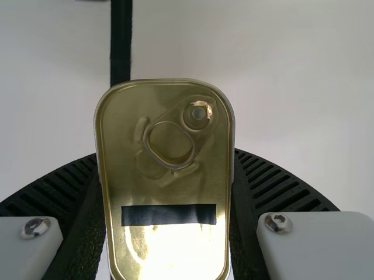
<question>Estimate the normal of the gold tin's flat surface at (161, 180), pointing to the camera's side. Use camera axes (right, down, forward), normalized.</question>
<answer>x=0.01, y=0.14, z=-0.99</answer>
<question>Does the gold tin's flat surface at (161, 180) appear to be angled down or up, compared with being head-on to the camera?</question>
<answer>Down</answer>
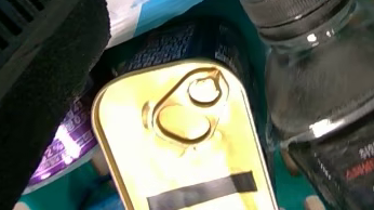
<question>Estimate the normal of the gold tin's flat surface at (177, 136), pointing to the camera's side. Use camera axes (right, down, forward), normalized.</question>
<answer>x=-0.12, y=0.57, z=-0.81</answer>
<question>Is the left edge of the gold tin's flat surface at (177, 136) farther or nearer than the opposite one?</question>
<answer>Farther</answer>
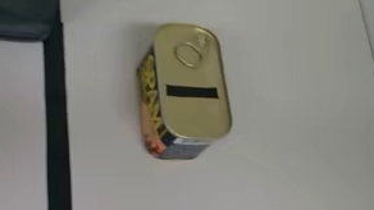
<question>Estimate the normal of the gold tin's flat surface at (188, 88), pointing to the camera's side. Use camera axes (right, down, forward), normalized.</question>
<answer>x=0.35, y=-0.44, z=-0.82</answer>
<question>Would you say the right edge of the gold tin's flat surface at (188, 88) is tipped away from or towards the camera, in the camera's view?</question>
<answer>Away from the camera</answer>
